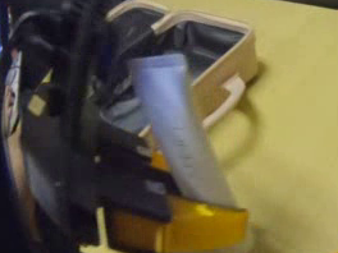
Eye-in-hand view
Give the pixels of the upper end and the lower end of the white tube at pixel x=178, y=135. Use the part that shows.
x=146, y=54 and x=222, y=212

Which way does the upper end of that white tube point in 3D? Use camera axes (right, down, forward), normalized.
(-0.38, -0.86, -0.34)

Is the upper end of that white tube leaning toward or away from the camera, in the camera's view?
Toward the camera

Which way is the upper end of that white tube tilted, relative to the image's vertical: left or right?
Left

